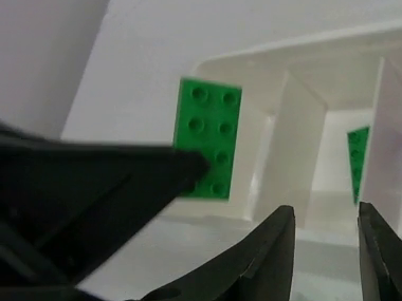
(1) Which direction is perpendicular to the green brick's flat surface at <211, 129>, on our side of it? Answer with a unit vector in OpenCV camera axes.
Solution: [0.16, -0.02, -0.99]
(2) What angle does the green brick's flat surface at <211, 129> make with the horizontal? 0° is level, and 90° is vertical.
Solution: 61°.
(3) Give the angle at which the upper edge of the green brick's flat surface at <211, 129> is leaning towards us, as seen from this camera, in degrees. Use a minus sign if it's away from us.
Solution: -4
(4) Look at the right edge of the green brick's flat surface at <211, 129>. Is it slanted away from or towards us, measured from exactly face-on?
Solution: Away.
